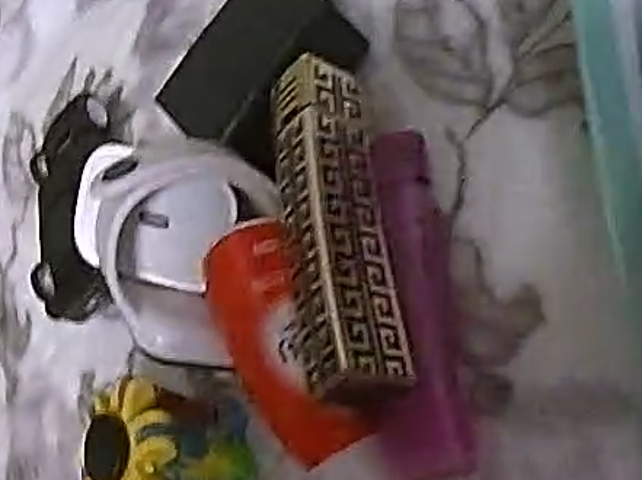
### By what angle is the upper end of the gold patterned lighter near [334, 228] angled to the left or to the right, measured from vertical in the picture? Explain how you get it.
Ends: upper [312, 54]; lower [372, 400]
Result: 10 degrees left

